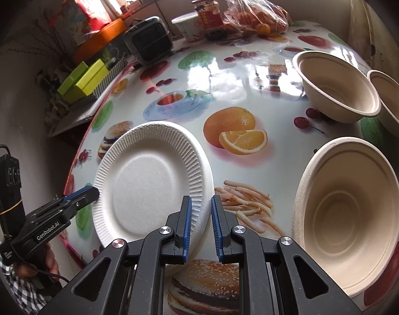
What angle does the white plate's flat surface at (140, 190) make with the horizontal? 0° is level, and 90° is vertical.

6°.

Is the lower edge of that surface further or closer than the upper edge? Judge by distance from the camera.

Closer.

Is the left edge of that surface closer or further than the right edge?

Further.

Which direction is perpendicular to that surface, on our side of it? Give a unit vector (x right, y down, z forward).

(-0.35, -0.34, -0.87)

